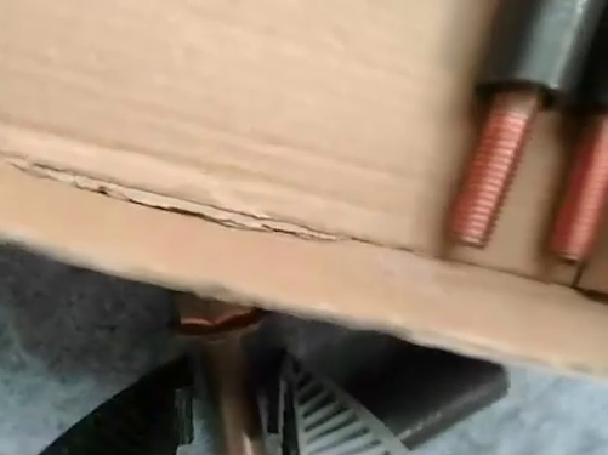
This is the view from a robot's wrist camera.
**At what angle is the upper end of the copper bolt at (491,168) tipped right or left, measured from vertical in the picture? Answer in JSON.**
{"direction": "right", "degrees": 22}

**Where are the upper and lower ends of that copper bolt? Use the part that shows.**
(522,87) and (461,242)

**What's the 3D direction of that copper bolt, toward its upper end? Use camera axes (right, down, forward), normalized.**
(0.31, -0.95, -0.05)

